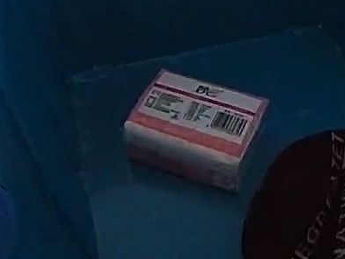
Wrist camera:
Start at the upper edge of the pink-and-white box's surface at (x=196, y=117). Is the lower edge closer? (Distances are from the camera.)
yes
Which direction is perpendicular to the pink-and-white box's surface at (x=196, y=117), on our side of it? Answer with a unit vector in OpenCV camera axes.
x=-0.06, y=-0.62, z=-0.78
